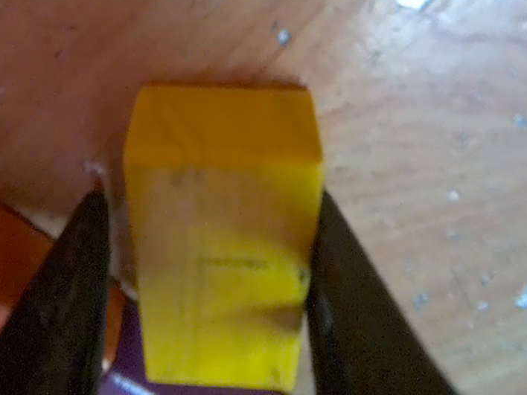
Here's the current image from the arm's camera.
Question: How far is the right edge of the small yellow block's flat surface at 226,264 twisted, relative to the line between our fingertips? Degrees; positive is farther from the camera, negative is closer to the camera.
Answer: -3

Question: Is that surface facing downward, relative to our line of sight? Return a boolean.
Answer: True

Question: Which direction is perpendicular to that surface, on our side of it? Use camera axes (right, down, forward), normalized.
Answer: x=0.04, y=0.78, z=-0.62

